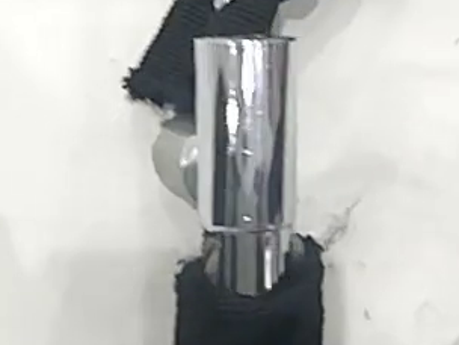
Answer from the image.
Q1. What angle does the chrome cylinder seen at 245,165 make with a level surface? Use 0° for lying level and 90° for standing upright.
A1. 25 degrees.

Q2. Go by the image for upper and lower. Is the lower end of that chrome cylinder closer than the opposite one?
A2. No.

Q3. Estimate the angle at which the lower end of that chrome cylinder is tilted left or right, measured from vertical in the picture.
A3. 4 degrees right.

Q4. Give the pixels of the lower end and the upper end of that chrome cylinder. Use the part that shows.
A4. 254,295 and 236,36

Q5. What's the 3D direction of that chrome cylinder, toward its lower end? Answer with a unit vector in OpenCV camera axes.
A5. [0.07, 0.97, 0.22]

